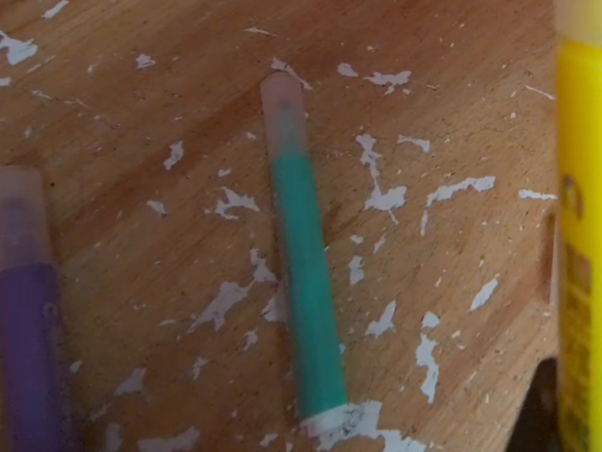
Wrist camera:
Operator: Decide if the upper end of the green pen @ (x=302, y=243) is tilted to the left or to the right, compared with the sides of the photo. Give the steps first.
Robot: Ends: upper (x=277, y=72); lower (x=328, y=430)
Result: left
